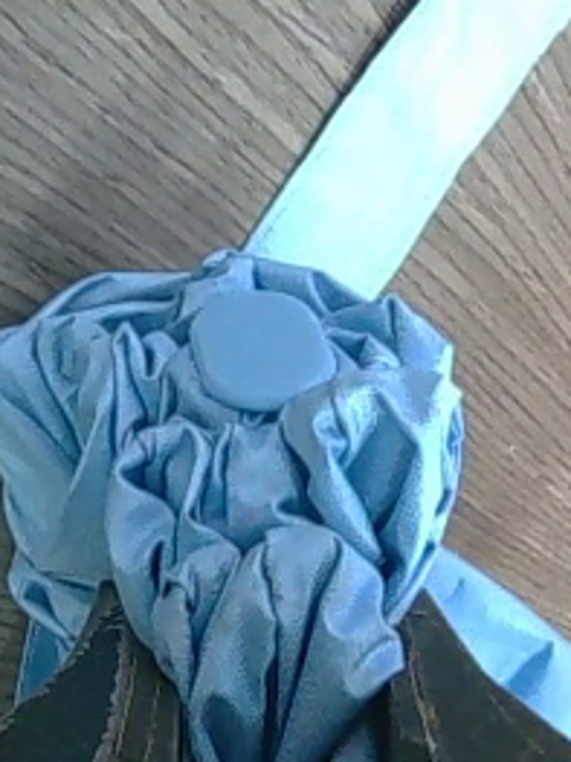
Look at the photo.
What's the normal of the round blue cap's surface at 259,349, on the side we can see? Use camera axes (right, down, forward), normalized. (0.15, -0.54, -0.83)
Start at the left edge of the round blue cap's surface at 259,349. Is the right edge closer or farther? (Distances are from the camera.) Farther.
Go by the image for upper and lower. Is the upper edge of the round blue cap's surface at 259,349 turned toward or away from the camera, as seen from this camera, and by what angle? 35 degrees away.
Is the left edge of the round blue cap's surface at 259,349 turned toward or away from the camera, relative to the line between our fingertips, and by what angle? 9 degrees toward.
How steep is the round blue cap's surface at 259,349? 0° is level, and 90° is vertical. 66 degrees.
